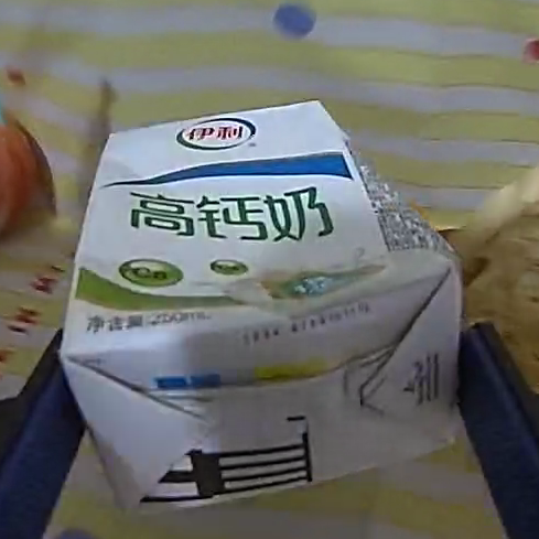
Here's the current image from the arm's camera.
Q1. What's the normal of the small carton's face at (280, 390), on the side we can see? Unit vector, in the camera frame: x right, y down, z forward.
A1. [0.16, 0.39, -0.91]

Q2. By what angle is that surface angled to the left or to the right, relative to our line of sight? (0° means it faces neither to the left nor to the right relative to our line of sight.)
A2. 12° to the right

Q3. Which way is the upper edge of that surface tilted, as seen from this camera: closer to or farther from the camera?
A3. closer to the camera

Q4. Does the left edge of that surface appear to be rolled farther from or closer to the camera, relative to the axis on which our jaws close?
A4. closer to the camera

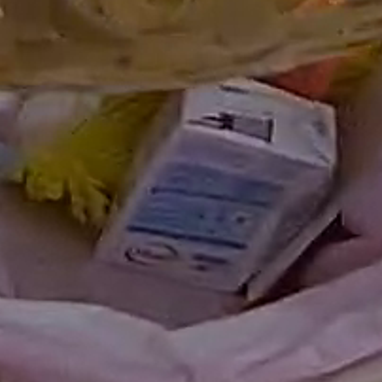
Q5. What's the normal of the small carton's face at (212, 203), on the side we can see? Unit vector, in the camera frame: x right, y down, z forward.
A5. [-0.09, 0.77, -0.63]

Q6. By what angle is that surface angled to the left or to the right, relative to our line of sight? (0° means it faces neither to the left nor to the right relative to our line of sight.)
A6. 7° to the left

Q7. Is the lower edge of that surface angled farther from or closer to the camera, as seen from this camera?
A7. farther from the camera

